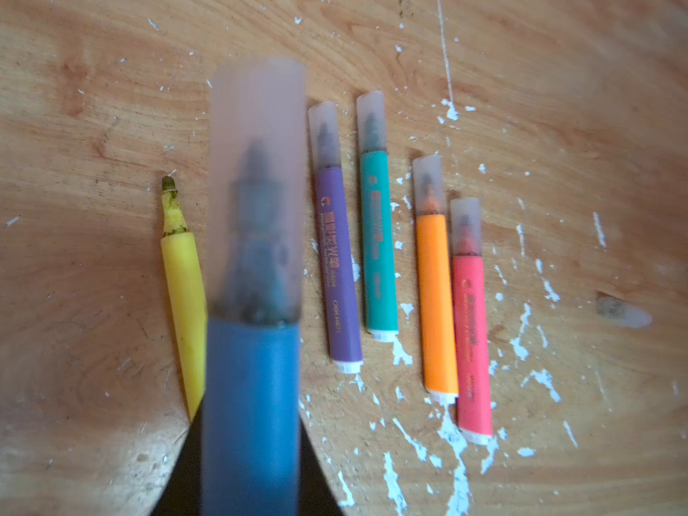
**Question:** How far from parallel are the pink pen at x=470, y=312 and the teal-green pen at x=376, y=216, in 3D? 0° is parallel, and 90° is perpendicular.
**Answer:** 5 degrees

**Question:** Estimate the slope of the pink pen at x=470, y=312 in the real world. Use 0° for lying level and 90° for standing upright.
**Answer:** 2 degrees

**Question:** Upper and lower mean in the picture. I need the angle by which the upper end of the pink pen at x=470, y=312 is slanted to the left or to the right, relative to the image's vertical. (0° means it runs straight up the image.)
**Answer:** left by 4 degrees

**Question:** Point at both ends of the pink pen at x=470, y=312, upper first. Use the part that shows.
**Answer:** x=461, y=198 and x=479, y=444

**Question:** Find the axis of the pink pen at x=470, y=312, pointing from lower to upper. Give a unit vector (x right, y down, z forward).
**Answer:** [0.03, -0.99, 0.16]

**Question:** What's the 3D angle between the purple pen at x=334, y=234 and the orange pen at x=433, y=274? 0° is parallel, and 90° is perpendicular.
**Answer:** 6 degrees

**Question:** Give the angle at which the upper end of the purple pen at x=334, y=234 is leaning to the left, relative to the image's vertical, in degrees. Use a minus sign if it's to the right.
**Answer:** 5

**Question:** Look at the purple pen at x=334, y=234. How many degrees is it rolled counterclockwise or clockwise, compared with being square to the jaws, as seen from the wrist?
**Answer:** CCW by 3 degrees

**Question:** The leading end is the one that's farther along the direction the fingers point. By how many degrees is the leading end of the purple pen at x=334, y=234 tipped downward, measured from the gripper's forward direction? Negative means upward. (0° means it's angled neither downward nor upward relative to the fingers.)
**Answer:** -53

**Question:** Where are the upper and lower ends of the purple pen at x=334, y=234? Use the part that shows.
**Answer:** x=321, y=103 and x=347, y=373

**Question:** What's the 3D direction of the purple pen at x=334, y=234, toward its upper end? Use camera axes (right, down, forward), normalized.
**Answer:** [-0.08, -1.00, 0.05]

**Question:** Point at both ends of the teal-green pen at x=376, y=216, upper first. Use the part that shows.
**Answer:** x=370, y=92 and x=382, y=341

